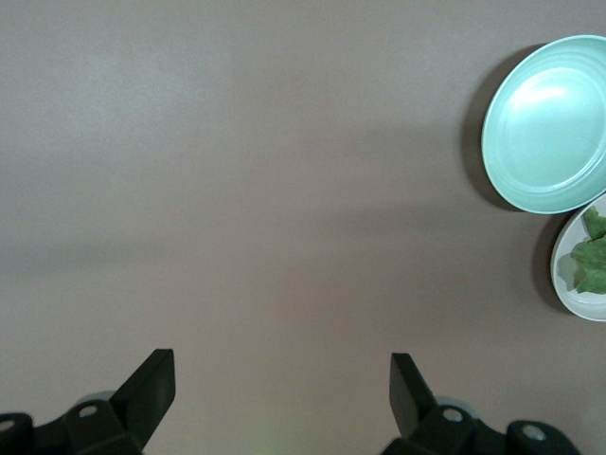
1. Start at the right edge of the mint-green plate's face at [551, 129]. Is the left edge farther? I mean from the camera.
no
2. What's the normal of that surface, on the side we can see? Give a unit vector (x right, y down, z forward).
(0.09, 0.29, -0.95)
